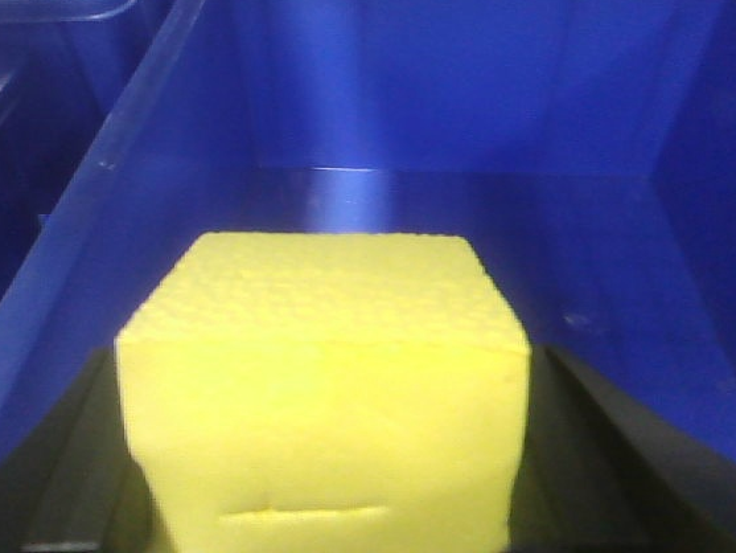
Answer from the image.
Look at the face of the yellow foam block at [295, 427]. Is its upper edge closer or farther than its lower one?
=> Closer.
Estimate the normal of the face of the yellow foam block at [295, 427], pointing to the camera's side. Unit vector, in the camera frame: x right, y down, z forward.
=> (0.06, 0.34, -0.94)
